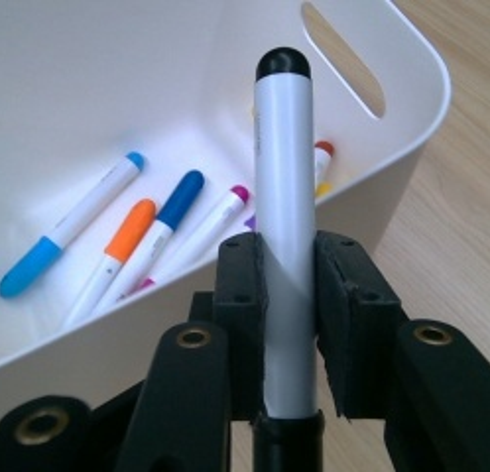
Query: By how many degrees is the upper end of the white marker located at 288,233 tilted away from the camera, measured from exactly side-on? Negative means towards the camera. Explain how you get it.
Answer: Ends: upper 282,48; lower 293,418
Axis, lower to upper (right, down, forward): x=-0.02, y=-1.00, z=0.05
Result: 4
